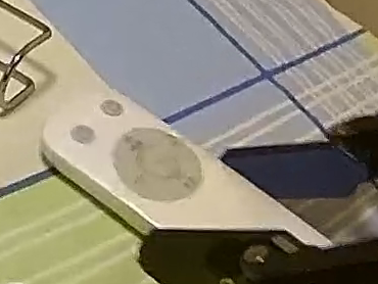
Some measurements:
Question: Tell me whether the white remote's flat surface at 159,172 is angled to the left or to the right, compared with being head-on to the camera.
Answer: Right.

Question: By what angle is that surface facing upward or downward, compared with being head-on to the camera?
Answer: 42° up.

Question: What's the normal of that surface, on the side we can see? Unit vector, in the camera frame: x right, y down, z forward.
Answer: [0.27, -0.67, -0.69]

